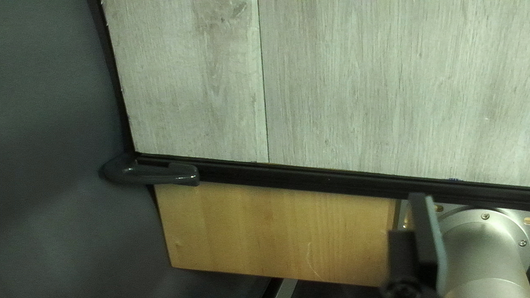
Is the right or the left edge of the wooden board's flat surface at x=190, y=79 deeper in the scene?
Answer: Left
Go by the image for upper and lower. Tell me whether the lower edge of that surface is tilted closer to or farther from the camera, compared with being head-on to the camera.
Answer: Farther
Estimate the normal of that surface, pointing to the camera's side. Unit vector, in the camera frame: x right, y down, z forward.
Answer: [-0.33, 0.33, -0.88]
